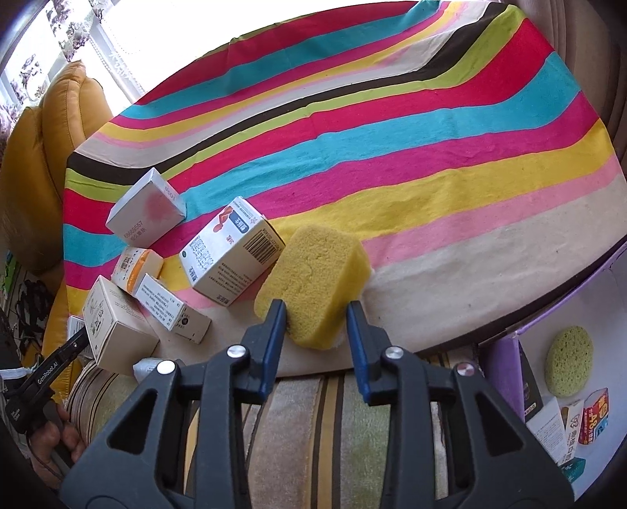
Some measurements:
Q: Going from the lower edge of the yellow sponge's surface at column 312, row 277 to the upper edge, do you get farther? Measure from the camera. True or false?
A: True.
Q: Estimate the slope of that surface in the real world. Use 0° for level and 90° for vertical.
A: 5 degrees.
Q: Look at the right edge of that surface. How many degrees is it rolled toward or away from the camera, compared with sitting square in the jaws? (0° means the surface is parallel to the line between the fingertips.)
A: 22 degrees toward the camera.
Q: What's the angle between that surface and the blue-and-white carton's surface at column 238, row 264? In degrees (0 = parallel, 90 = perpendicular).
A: 89 degrees.
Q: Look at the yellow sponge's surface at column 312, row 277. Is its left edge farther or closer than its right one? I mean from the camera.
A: Farther.
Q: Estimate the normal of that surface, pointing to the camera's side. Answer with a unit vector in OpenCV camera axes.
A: x=-0.38, y=-0.47, z=-0.80
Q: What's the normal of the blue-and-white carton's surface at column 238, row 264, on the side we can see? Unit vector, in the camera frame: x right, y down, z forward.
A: x=0.62, y=0.53, z=-0.58
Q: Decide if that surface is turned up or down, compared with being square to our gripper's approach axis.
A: Down.
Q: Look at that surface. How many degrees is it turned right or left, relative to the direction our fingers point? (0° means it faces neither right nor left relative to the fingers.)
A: 42 degrees right.
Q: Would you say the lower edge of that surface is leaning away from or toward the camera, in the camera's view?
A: Away from the camera.
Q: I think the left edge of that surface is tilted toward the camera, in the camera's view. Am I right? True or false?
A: True.
